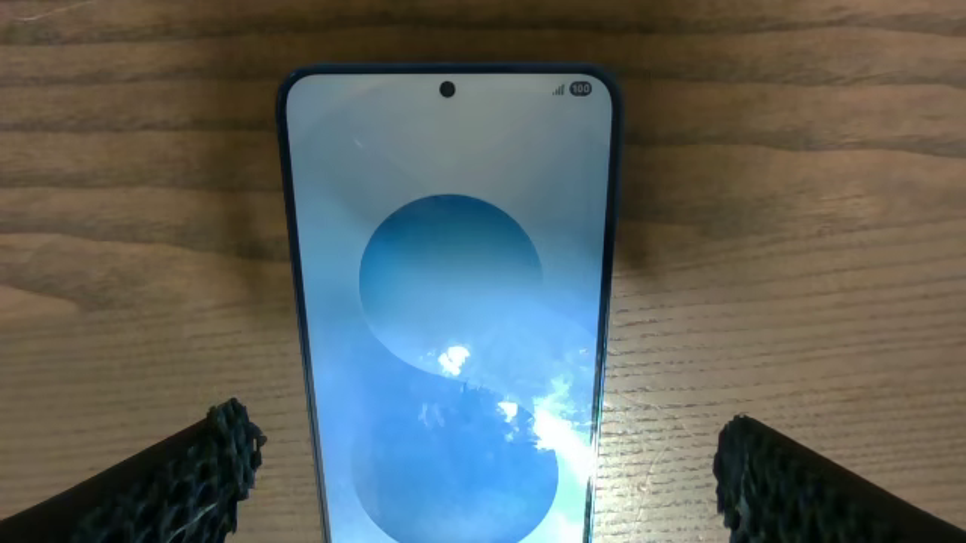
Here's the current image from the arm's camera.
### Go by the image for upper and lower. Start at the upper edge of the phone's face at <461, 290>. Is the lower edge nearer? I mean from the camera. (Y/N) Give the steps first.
Normal (right, down, forward): (-0.01, 0.27, -0.96)
Result: N

